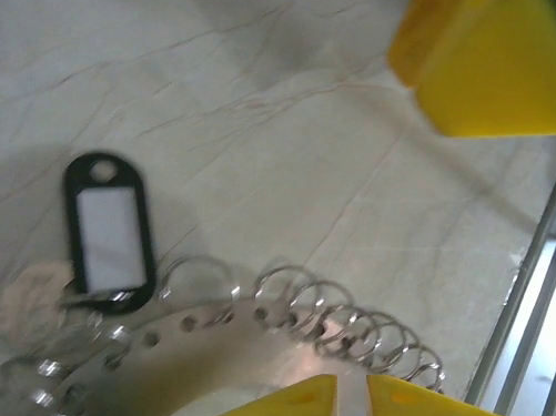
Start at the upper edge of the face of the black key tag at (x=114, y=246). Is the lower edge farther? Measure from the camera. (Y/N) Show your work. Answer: Normal (right, down, forward): [0.38, -0.25, -0.89]
Result: N
